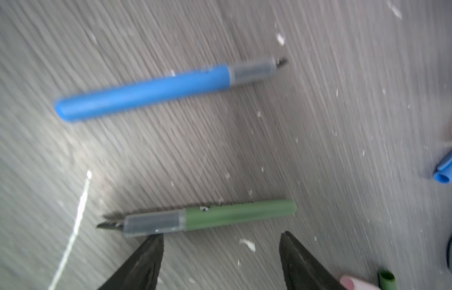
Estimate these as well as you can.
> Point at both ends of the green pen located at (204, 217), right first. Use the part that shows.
(296, 206) and (95, 230)
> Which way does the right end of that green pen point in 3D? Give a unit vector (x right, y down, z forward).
x=0.95, y=0.02, z=0.33
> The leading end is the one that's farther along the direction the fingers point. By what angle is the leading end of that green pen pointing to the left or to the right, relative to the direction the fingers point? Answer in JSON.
{"direction": "right", "degrees": 75}
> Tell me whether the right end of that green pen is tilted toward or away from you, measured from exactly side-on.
away
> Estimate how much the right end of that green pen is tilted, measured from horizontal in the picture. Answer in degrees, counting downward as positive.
-7
